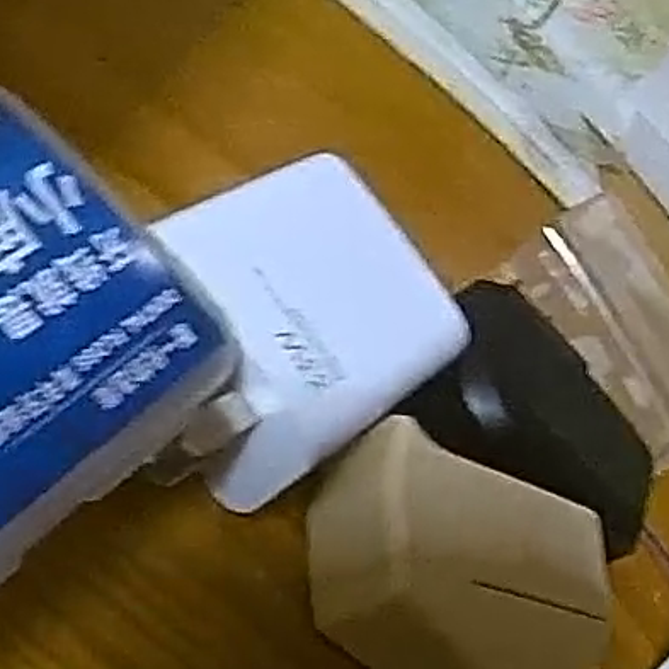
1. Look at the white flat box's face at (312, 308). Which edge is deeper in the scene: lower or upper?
The upper edge
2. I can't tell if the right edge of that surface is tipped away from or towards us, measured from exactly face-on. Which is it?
Away from us
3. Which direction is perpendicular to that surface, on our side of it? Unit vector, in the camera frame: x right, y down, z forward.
x=0.59, y=-0.49, z=-0.64
